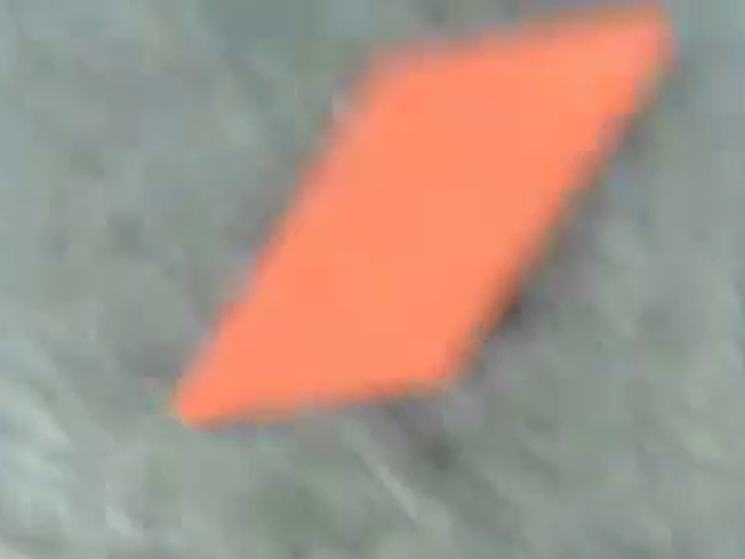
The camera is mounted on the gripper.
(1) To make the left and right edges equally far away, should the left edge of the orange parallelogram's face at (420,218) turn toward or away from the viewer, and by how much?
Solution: turn it toward the viewer by 1 degree
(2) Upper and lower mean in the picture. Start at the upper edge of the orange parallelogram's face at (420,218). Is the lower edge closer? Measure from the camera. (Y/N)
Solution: Y
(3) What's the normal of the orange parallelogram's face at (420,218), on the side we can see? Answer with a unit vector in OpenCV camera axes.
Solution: [-0.05, -0.09, -0.99]
